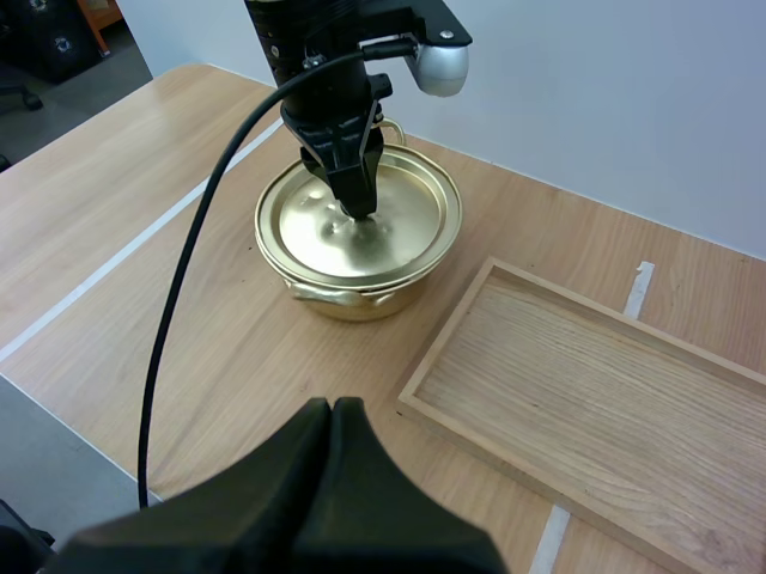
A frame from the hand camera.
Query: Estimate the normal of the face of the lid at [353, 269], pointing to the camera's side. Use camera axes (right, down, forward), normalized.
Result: [-0.02, -0.61, -0.80]
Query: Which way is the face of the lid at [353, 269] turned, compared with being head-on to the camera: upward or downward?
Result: Up.
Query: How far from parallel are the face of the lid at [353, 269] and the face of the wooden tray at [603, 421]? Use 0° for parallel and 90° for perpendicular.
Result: 1°.
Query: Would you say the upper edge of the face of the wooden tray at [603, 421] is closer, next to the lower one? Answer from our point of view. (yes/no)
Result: No.
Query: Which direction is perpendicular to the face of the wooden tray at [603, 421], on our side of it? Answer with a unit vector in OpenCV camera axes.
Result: [-0.02, -0.59, -0.81]
